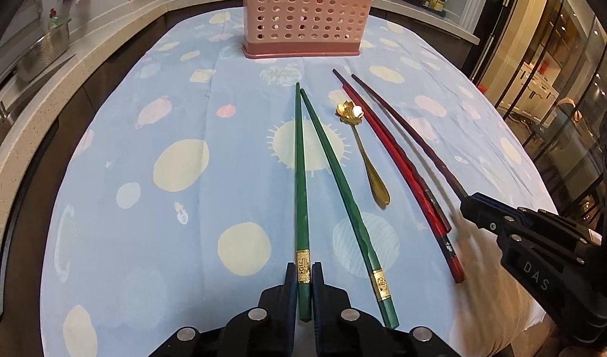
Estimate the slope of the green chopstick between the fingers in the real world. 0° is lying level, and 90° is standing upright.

4°

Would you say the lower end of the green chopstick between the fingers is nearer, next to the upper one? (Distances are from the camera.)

yes

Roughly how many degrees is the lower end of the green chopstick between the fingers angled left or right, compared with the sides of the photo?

right by 2°

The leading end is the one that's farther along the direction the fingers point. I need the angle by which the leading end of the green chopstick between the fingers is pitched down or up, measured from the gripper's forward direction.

up by 41°

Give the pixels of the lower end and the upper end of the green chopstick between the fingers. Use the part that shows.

(x=305, y=321) and (x=297, y=82)

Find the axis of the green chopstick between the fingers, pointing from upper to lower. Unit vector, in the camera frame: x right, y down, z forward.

[0.03, 0.76, -0.65]

